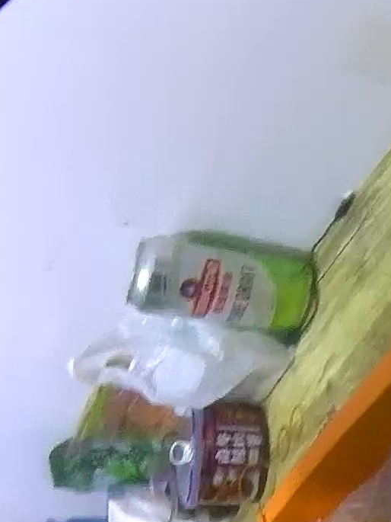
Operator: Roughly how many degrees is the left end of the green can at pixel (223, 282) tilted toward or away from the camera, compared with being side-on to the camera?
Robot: 11 degrees toward.
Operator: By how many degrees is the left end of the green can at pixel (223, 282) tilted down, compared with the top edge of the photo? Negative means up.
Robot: -13
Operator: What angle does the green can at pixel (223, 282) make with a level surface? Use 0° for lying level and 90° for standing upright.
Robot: 88 degrees.
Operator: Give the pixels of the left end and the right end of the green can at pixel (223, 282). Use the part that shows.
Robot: (133, 263) and (314, 304)
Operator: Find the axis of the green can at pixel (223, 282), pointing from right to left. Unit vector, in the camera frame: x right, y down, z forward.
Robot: (-0.96, -0.26, -0.13)
